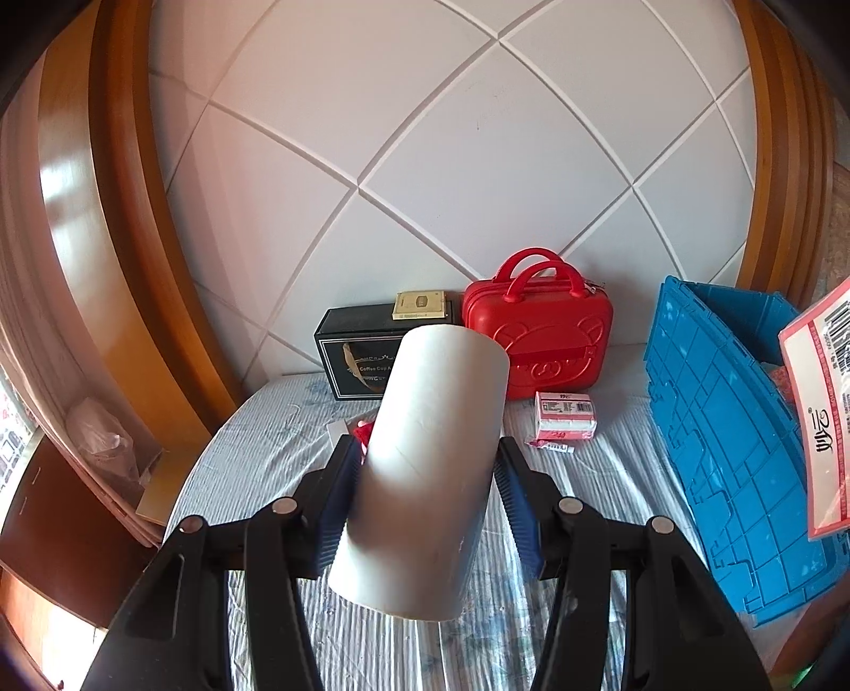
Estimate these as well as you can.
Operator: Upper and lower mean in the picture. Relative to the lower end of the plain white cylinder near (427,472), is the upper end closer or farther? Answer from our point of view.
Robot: Farther.
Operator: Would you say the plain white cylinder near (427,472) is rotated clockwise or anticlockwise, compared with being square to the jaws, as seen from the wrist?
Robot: Clockwise.
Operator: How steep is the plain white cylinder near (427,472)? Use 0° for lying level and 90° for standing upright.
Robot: 21 degrees.
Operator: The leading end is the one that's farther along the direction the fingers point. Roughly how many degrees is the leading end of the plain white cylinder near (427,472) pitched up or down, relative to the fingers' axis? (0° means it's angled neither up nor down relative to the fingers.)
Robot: Up by 45 degrees.
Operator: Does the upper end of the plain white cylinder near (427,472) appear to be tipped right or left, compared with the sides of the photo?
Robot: Right.
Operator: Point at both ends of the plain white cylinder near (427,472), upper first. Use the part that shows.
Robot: (462,327) and (387,614)
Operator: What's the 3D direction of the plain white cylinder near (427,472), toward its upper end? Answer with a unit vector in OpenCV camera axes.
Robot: [0.24, -0.82, 0.51]
